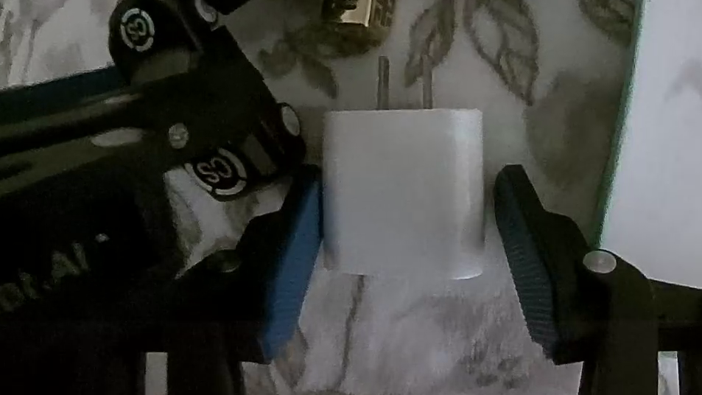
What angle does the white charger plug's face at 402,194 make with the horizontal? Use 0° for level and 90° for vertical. 5 deg
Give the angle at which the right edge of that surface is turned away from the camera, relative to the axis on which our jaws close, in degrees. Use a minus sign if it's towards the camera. -8
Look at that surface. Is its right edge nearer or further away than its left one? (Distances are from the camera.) nearer
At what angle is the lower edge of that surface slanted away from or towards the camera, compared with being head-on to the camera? 4 deg away from the camera
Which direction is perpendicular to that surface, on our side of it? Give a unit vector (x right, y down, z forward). [-0.27, 0.08, -0.96]
